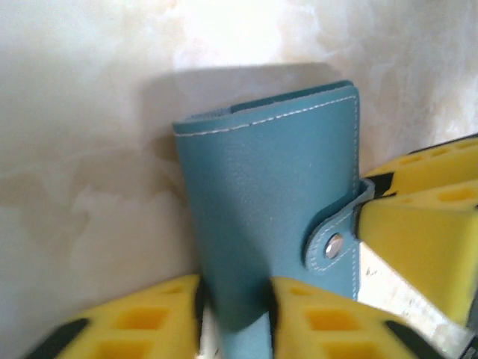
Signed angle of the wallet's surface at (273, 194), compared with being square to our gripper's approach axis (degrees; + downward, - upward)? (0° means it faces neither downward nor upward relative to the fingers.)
-11
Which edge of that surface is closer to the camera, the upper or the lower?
The upper edge
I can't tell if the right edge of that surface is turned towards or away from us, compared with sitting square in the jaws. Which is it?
Away from us
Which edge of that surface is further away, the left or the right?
The right edge
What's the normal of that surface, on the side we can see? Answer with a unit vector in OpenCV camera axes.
(0.62, 0.20, -0.76)
